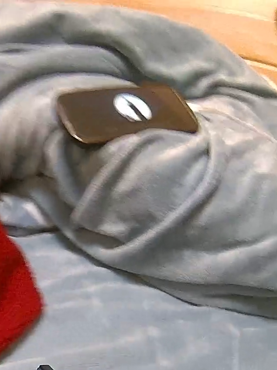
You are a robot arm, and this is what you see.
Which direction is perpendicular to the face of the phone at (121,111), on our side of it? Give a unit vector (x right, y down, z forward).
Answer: x=0.31, y=-0.52, z=-0.79
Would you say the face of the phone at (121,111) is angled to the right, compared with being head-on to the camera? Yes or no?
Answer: Yes.
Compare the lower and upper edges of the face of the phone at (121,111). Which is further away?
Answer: The upper edge.
